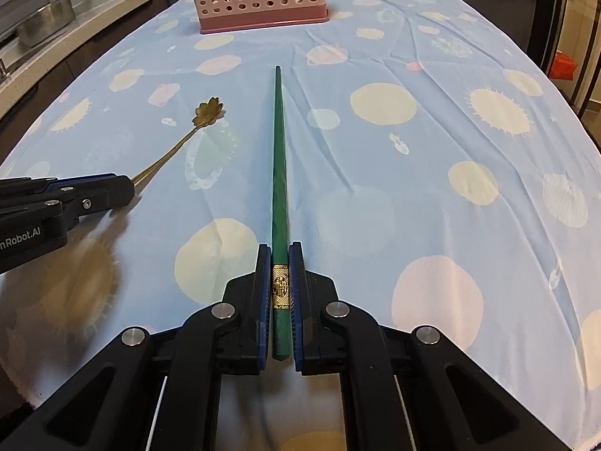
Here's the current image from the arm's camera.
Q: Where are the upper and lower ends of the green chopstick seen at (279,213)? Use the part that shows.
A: (278,66) and (281,360)
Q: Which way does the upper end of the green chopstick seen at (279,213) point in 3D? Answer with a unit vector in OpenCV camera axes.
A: (-0.06, -0.79, 0.61)
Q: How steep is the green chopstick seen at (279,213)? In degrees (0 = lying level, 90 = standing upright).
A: 6 deg
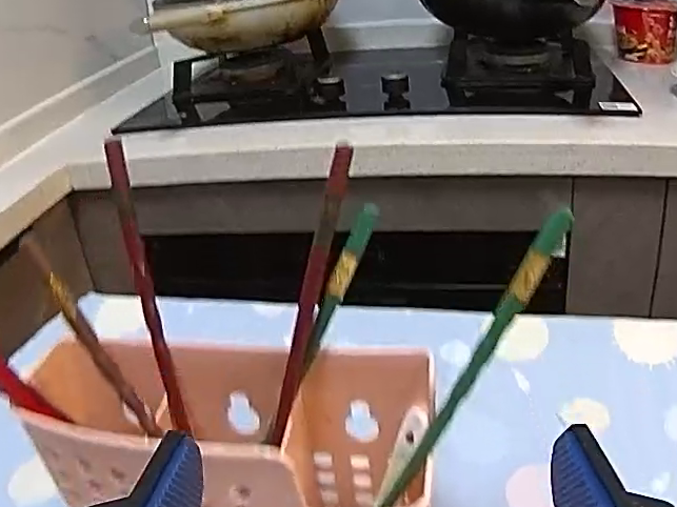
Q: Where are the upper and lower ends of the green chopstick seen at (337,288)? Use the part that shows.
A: (373,203) and (301,373)
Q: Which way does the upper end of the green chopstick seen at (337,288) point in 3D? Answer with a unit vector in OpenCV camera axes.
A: (0.38, -0.91, -0.19)
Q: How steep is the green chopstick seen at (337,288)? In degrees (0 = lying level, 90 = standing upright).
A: 57 deg
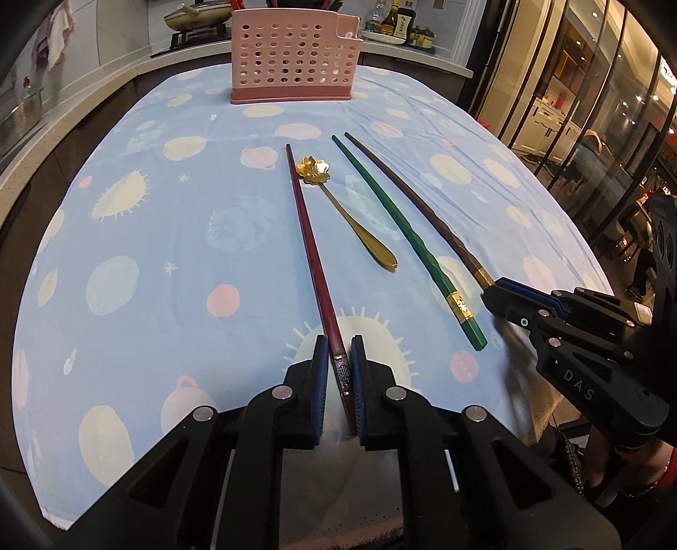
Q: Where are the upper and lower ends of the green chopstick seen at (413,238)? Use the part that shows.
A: (332,135) and (482,348)
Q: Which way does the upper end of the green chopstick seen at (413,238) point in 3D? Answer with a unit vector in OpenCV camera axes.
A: (-0.38, -0.79, 0.48)
